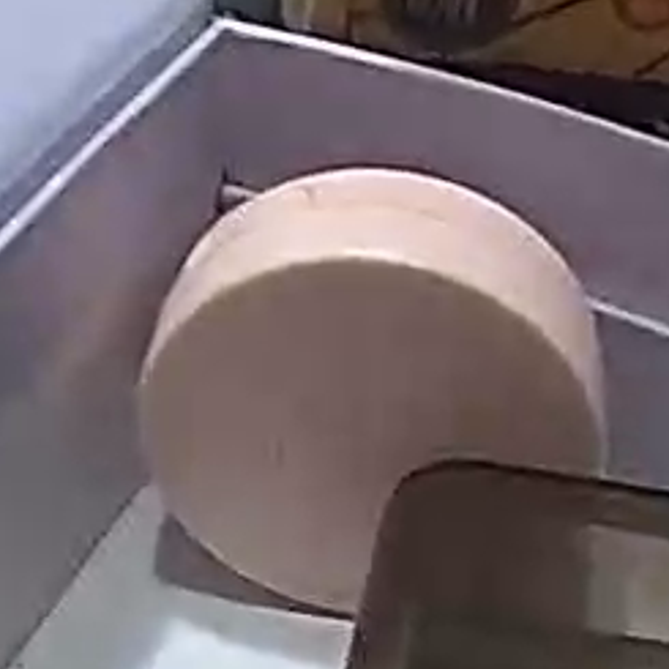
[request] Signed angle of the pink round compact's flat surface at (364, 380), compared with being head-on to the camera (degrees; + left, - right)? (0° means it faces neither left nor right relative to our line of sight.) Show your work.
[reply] Normal (right, down, forward): x=-0.13, y=0.49, z=-0.86
Result: 8
